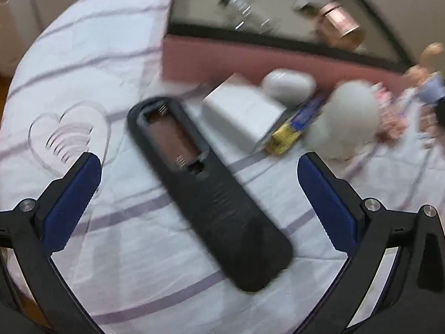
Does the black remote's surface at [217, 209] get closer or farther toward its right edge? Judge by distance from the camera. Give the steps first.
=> Normal (right, down, forward): [0.19, -0.34, -0.92]
Result: farther
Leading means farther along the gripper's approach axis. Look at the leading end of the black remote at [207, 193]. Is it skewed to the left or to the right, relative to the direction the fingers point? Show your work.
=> Ends: upper [144, 99]; lower [275, 280]
Axis, lower to upper (right, down, forward): [-0.59, -0.79, 0.18]
Fingers: [-0.11, -0.57, 0.81]
Result: left
